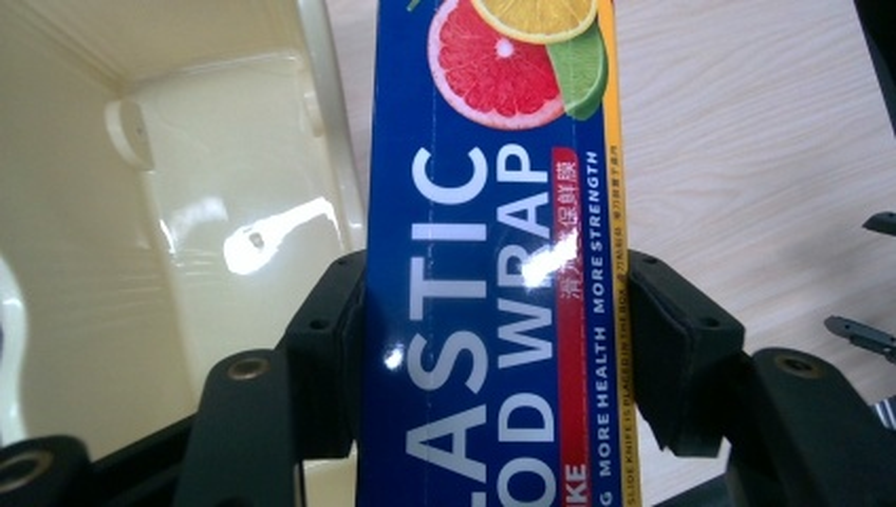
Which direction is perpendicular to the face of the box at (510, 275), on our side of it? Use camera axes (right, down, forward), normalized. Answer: x=0.01, y=-0.20, z=-0.98
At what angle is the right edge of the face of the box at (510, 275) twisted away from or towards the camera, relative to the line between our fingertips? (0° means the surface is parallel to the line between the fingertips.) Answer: 1 degree away.
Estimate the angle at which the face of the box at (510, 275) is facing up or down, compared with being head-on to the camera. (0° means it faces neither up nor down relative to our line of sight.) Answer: 9 degrees up.
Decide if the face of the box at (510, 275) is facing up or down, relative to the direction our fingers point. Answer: Up.
